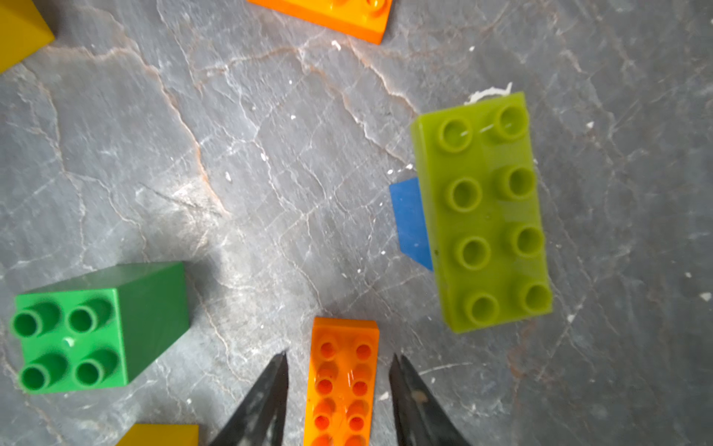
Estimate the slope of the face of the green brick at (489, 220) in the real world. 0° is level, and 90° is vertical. 2 deg
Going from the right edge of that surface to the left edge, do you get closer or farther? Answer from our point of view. closer
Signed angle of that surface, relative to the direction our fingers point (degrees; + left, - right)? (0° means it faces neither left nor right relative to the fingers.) -2
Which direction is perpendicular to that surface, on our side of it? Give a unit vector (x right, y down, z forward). [0.08, 0.07, -0.99]
